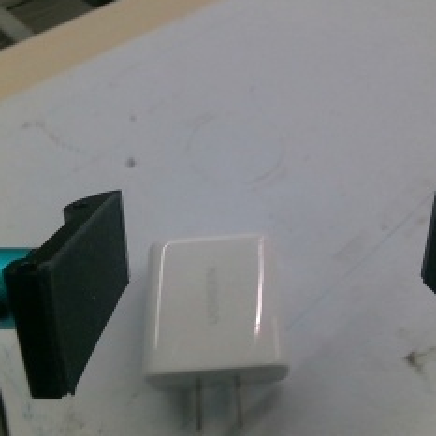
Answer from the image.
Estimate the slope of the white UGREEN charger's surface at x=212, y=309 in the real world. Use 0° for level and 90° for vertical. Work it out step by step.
Normal (right, down, forward): (-0.03, -0.55, -0.84)
Up: (-0.06, -0.55, -0.83)
Result: 2°
